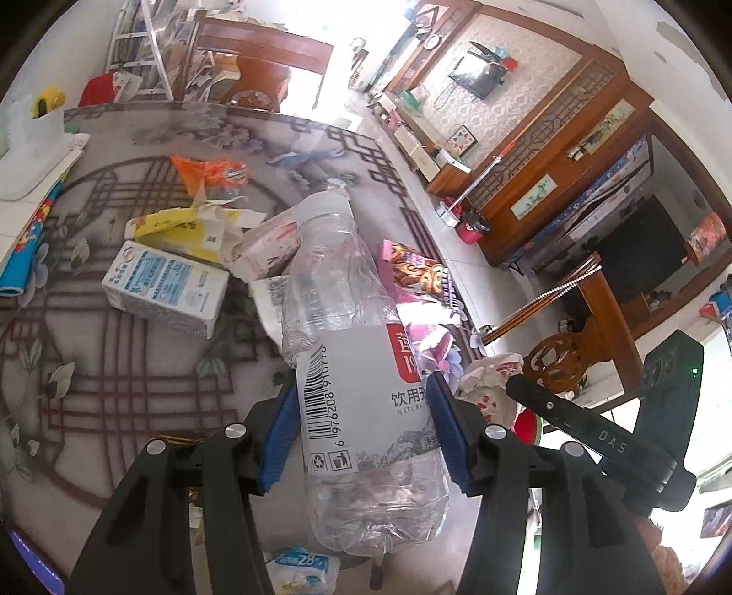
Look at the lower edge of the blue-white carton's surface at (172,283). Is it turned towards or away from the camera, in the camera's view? towards
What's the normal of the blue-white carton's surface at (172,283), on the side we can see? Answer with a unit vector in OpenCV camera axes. x=0.48, y=-0.50, z=-0.72
